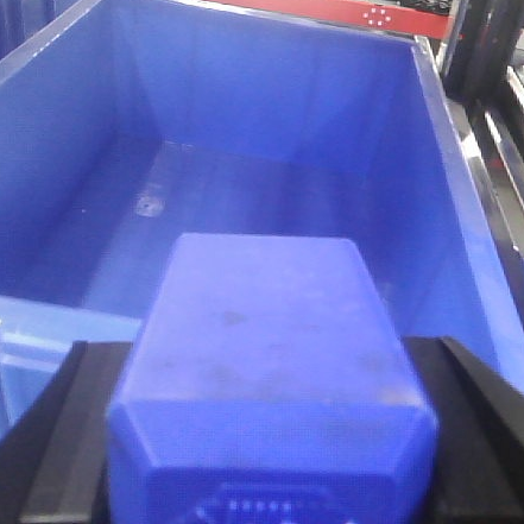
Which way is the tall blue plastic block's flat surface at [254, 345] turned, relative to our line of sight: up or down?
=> Up.
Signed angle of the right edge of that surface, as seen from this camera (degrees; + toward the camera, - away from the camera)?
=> -4
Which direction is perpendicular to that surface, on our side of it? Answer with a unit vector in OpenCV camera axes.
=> [0.04, -0.90, -0.44]
